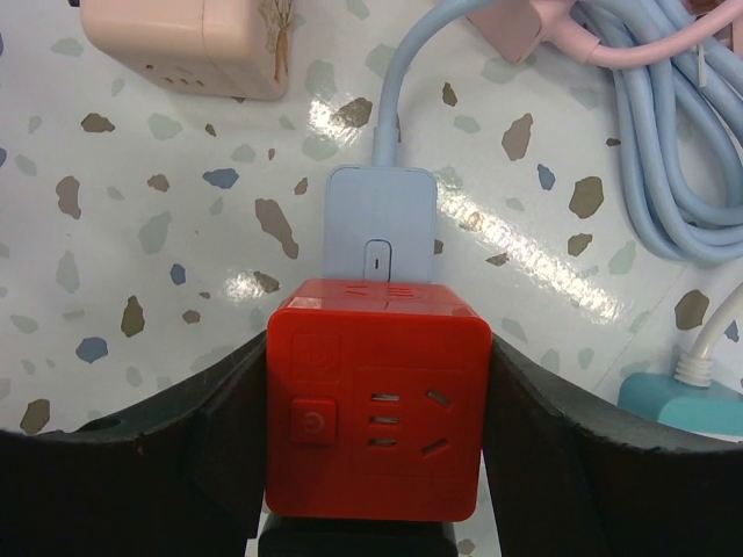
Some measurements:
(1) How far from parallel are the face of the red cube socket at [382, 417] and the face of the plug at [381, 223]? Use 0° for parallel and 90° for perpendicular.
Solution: 4°.
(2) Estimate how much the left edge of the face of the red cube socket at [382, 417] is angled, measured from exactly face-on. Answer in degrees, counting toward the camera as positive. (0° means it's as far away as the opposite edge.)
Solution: 1
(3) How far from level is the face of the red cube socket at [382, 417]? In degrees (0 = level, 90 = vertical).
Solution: 3°.
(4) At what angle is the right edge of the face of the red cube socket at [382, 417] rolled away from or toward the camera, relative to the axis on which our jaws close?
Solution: Away by 1°.
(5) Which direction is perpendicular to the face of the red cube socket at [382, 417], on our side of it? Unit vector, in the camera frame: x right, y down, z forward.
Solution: (-0.01, 0.05, -1.00)
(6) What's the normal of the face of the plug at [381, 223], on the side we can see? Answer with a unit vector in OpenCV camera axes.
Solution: (-0.07, 0.09, -0.99)
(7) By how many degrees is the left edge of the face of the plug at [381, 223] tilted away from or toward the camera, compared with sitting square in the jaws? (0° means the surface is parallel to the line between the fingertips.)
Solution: Away by 3°.
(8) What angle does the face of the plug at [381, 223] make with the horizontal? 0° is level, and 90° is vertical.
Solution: 1°.
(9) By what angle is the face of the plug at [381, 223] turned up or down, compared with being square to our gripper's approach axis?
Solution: Up by 44°.
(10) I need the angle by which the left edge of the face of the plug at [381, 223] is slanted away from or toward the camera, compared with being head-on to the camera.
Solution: Away by 3°.
